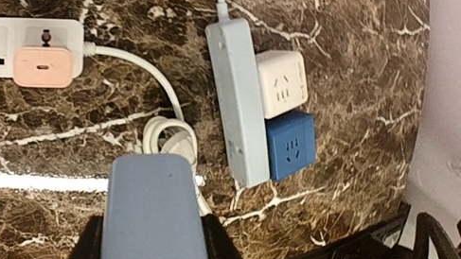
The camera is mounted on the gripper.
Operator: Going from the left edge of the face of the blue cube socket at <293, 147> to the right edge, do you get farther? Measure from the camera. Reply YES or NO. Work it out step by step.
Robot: Normal (right, down, forward): (0.51, 0.22, -0.84)
Result: YES
